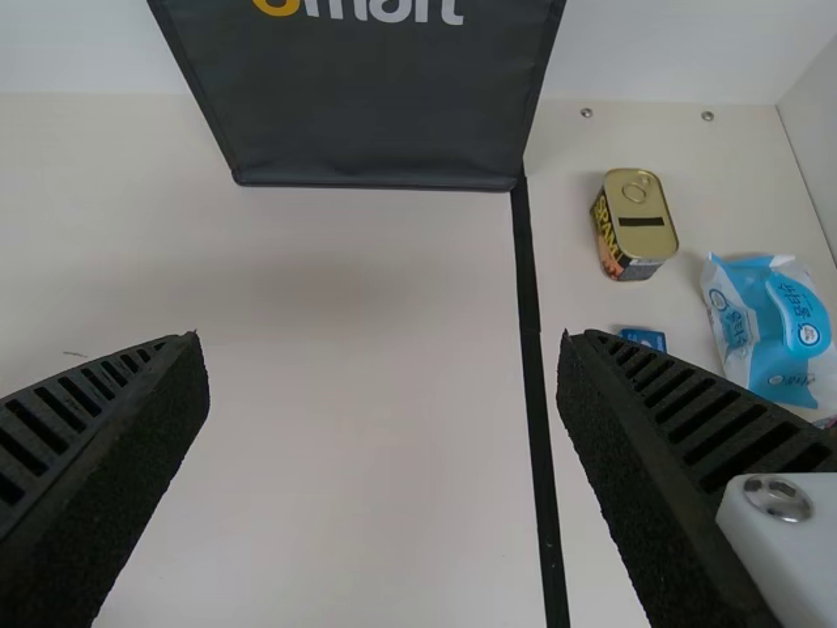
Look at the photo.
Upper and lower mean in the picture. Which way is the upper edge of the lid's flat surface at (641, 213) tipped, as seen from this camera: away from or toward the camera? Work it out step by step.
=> Normal (right, down, forward): [0.01, -0.44, -0.90]
Result: away
